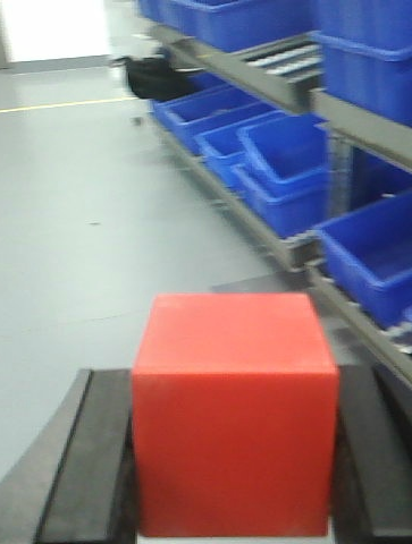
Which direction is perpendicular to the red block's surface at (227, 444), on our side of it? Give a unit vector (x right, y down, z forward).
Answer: (0.01, 0.37, -0.93)
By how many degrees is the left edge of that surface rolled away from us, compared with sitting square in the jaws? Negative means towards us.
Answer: -2
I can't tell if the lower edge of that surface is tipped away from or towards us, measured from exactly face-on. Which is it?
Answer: away from us
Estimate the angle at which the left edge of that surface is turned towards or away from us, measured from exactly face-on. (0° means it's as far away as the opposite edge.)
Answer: 3° towards us
